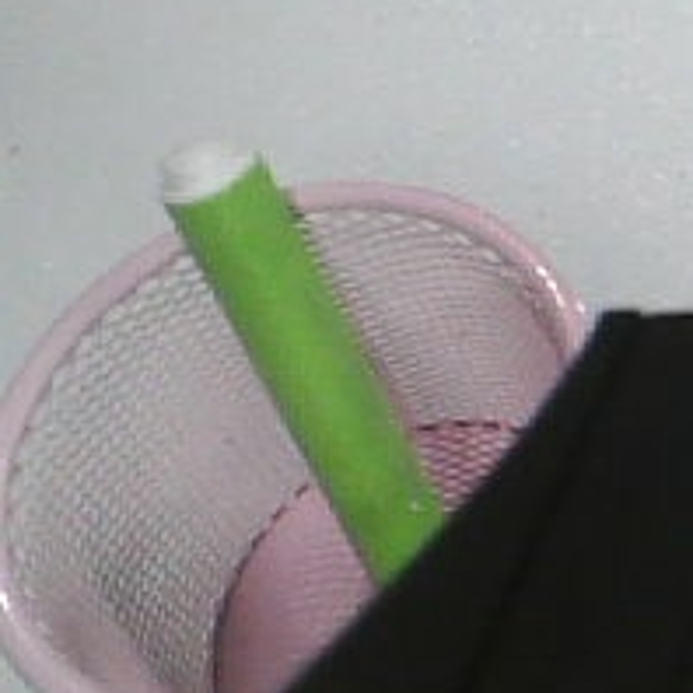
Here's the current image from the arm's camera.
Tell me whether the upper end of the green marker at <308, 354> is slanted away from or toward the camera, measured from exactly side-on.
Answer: toward
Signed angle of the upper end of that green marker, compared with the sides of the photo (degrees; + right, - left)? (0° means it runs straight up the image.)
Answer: -28
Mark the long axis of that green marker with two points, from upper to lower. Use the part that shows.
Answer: <195, 145> and <419, 563>
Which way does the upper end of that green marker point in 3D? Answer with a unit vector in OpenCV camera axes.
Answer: [-0.39, -0.76, -0.51]
